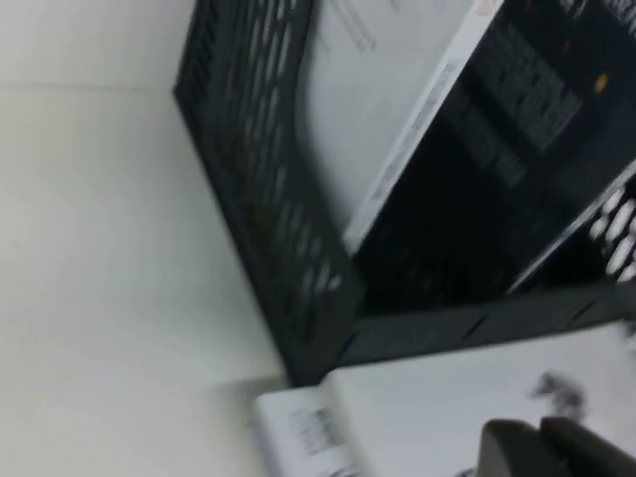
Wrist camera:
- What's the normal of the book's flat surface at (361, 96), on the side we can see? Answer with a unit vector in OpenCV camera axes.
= (-0.85, 0.12, -0.51)
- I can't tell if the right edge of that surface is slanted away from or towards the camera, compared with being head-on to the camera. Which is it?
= Towards the camera.
